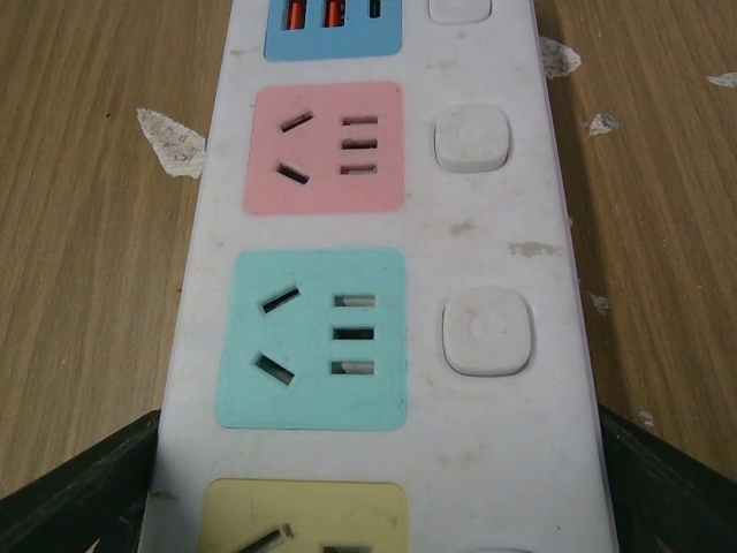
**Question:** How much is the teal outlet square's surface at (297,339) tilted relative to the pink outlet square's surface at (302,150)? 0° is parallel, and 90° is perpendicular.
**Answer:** 3 deg.

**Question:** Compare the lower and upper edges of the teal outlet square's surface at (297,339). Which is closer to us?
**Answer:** The lower edge.

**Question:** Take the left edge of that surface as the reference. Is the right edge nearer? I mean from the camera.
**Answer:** Yep.

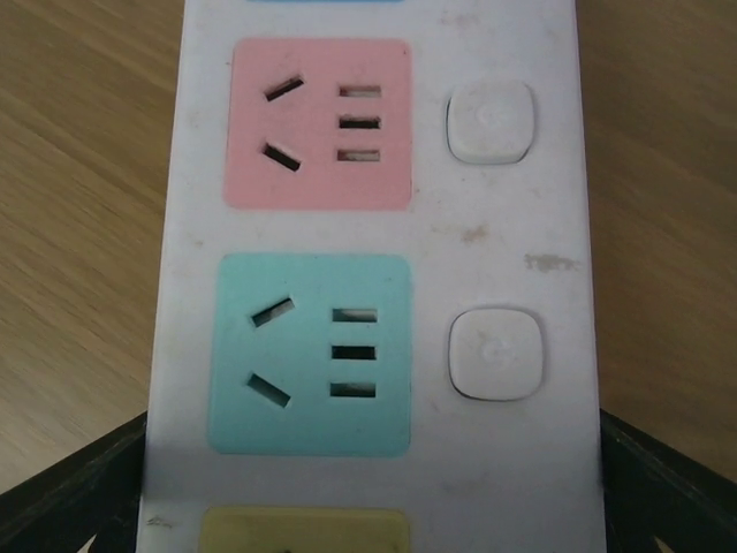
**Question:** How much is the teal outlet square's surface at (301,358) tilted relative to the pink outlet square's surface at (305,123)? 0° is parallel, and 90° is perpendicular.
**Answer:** 1 deg.

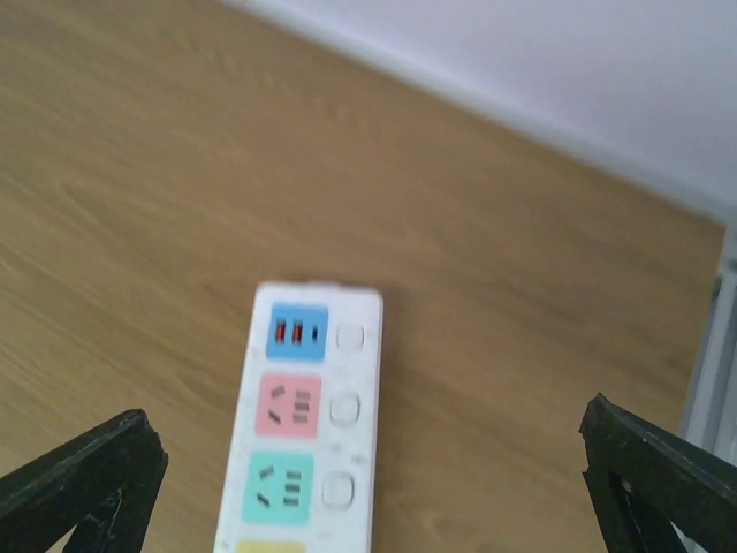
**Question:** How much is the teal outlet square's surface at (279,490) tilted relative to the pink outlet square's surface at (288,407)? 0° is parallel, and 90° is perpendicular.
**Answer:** 1 deg.

